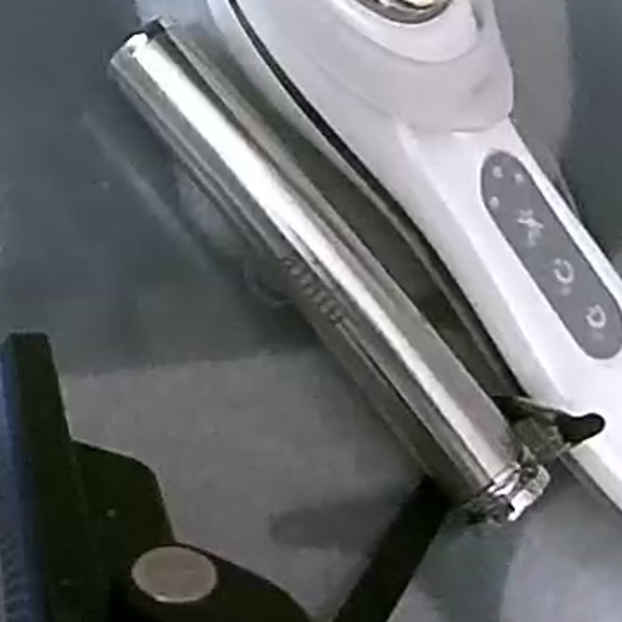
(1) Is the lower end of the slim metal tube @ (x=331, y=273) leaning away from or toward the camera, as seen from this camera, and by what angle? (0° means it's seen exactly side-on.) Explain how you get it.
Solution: Ends: lower (x=521, y=513); upper (x=130, y=37)
Axis, upper to lower (right, down, forward): [0.64, 0.77, -0.03]
Result: Toward by 2 deg
